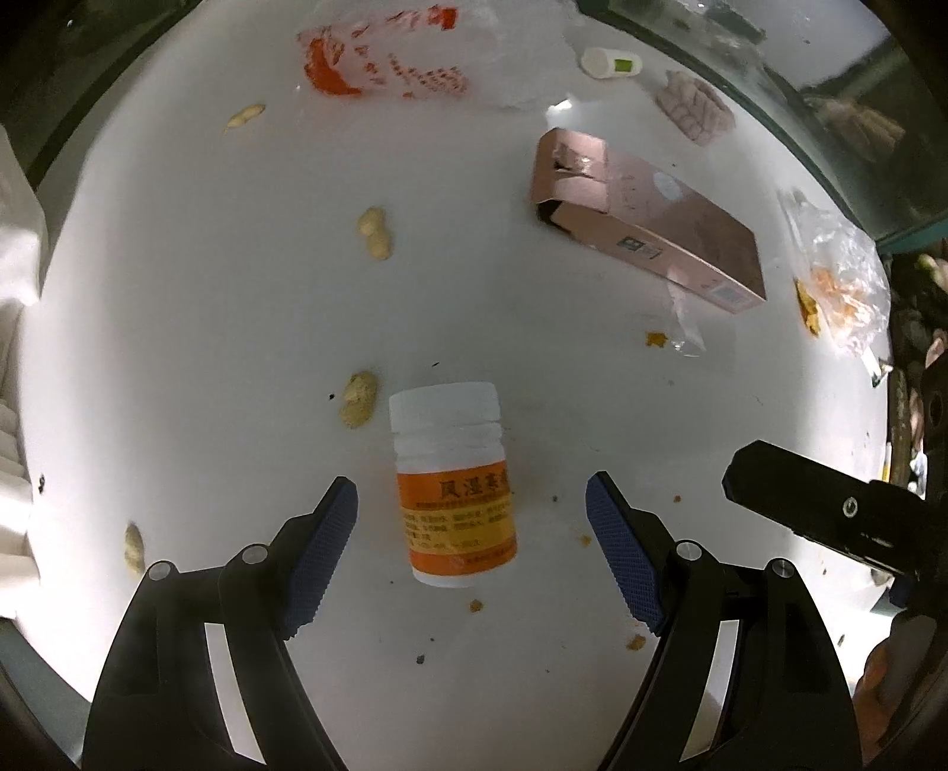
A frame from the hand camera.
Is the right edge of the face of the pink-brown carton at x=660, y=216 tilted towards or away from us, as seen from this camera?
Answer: away
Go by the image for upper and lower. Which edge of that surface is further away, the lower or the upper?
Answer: upper
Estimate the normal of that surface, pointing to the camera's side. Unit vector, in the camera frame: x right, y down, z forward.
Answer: x=0.21, y=-0.12, z=-0.97
